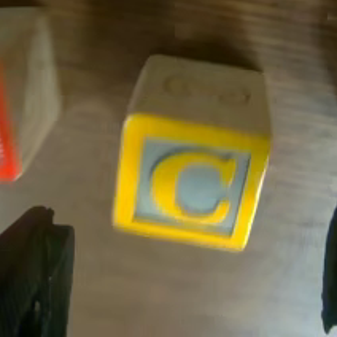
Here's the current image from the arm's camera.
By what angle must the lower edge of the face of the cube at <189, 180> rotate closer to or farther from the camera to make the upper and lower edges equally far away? turn it closer to the camera by 36 deg
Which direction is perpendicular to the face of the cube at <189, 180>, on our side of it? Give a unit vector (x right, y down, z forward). [-0.08, 0.58, -0.81]
